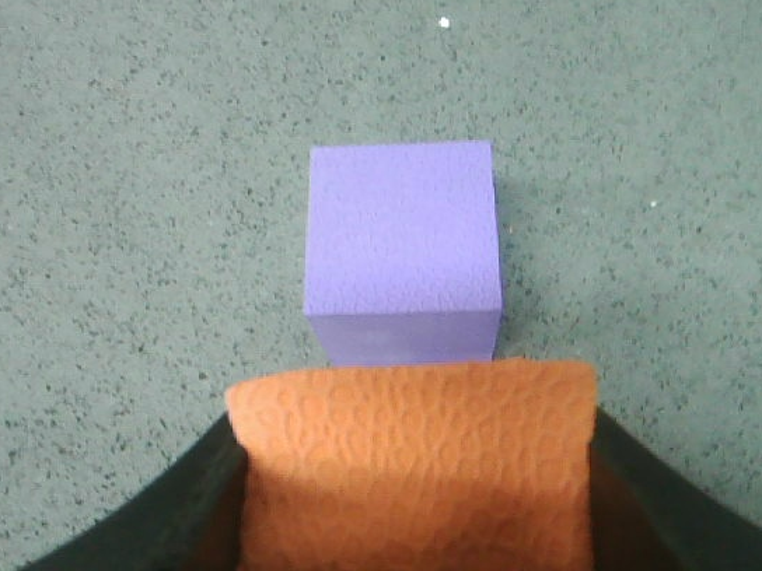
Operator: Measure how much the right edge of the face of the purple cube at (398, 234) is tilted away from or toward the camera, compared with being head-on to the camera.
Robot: toward by 5 deg
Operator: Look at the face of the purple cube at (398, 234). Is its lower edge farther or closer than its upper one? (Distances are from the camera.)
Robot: closer
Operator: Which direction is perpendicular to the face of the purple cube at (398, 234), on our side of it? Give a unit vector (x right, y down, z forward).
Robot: (-0.10, -0.40, -0.91)
